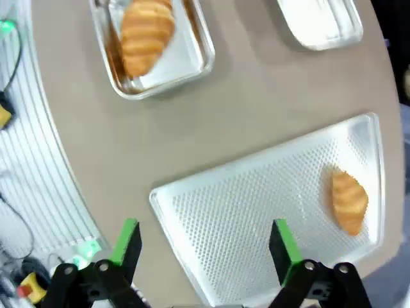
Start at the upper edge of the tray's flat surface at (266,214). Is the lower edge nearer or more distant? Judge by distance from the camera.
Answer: more distant
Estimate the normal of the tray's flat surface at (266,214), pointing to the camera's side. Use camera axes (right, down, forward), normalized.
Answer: x=0.04, y=0.20, z=-0.98
